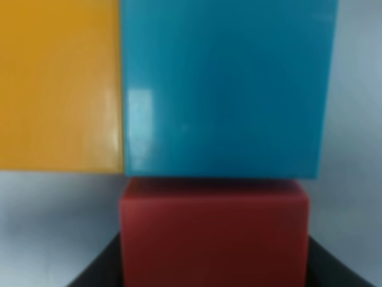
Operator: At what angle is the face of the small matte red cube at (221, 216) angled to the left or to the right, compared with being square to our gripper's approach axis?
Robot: 0 degrees.
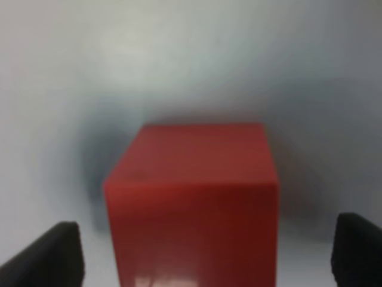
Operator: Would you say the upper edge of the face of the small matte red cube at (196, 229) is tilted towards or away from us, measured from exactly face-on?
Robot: Towards.
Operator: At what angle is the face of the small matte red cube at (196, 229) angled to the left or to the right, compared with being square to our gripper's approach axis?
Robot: Left by 5 degrees.
